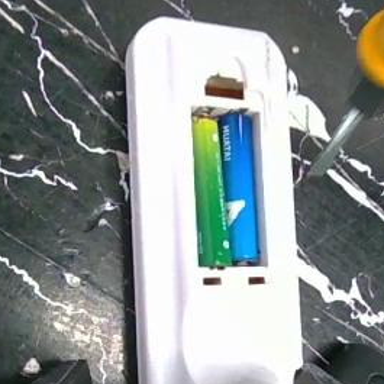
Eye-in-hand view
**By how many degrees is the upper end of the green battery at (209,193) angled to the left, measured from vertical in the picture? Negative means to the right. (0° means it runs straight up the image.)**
4

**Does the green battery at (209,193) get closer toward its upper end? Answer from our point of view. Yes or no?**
no

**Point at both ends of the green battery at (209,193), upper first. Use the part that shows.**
(204,115) and (215,266)

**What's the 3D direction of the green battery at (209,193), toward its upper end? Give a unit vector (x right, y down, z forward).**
[-0.07, -0.96, 0.26]

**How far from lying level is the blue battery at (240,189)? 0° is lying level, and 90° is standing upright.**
0 deg

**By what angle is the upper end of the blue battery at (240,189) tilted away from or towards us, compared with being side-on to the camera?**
13 deg away

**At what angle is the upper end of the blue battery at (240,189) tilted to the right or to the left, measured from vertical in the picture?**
6 deg left

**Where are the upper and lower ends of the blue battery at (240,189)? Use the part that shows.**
(232,113) and (247,262)

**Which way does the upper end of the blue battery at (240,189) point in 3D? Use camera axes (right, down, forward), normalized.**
[-0.09, -0.97, 0.23]

